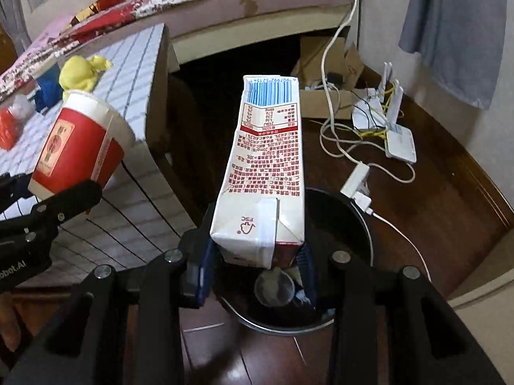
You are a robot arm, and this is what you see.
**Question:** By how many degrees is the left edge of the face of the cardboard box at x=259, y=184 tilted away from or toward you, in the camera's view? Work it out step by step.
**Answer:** Normal (right, down, forward): (-0.07, -0.52, -0.85)
Result: away by 5 degrees

